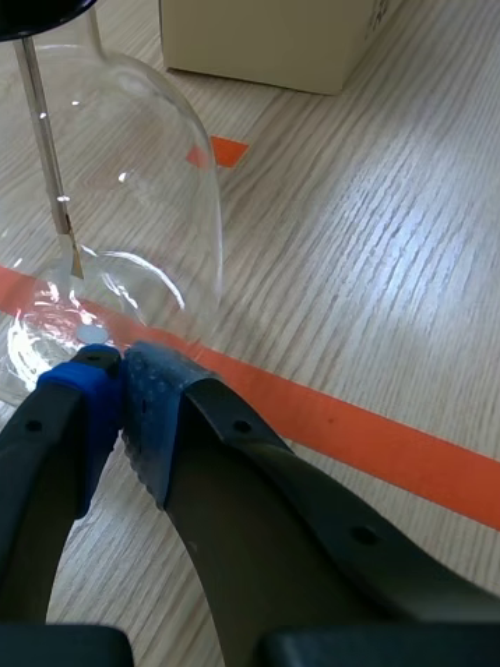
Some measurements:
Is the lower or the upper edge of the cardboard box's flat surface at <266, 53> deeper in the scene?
lower
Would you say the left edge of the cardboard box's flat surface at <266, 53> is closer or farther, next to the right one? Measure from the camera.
farther
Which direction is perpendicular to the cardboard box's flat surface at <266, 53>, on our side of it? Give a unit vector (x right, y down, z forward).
x=-0.39, y=0.72, z=-0.57
